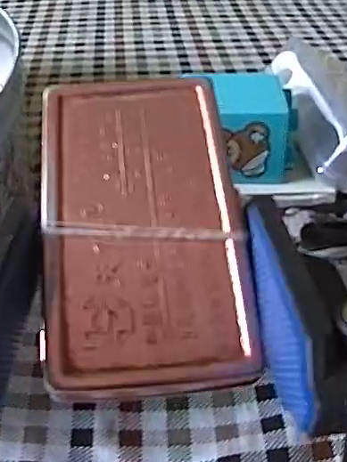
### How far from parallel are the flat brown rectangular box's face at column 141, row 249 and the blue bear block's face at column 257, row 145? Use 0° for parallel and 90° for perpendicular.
67°.

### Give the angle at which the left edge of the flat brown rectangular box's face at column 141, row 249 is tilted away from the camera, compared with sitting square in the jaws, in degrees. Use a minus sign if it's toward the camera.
-1

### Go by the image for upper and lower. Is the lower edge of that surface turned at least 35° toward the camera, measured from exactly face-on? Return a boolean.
False

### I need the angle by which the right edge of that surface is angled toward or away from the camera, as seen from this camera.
Away from the camera by 2°.

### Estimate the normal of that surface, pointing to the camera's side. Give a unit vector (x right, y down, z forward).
[0.08, -0.43, -0.90]

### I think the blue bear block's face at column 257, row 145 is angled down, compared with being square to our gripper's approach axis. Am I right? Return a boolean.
True

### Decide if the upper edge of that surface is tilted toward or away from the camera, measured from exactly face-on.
Toward the camera.

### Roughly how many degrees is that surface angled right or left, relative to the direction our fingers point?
Left by 5°.

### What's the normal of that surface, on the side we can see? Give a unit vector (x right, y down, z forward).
[-0.03, 0.66, -0.75]

